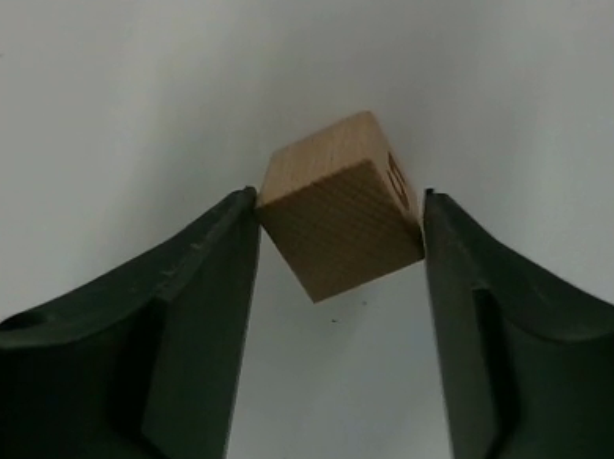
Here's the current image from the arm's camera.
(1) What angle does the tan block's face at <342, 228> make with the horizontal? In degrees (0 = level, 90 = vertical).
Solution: 3 deg
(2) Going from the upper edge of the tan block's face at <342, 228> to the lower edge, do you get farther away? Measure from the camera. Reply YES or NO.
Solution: YES
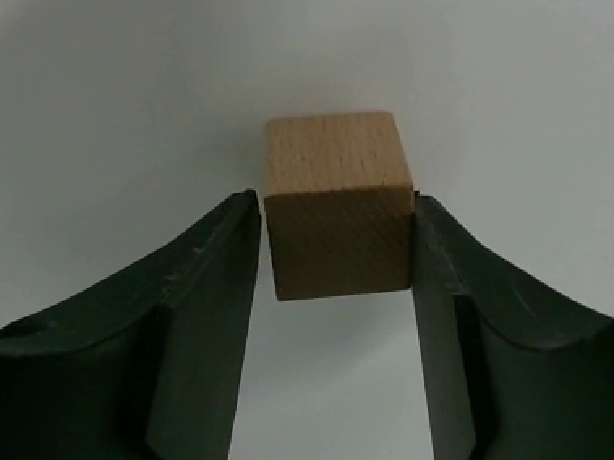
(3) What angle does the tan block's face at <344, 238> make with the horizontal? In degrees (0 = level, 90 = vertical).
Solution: 4 deg
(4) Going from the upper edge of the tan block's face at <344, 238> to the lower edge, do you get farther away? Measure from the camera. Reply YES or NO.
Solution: YES
